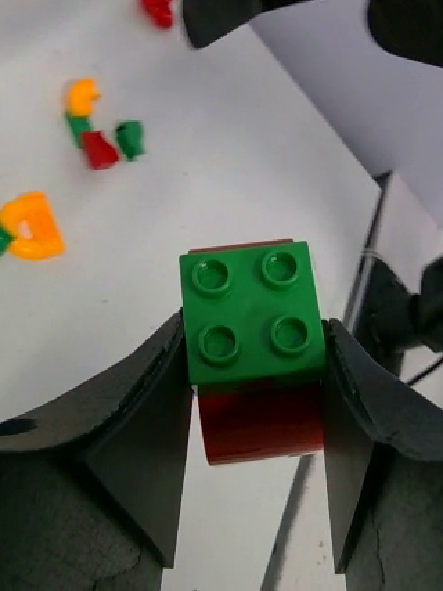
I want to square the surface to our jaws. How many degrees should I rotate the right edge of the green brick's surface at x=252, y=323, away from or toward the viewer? Turn it toward the viewer by 3 degrees
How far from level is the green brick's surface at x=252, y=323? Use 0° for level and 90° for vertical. 42 degrees
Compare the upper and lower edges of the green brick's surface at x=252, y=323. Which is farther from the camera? Upper
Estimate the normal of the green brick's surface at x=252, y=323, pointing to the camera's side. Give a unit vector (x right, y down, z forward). (-0.05, -0.34, -0.94)
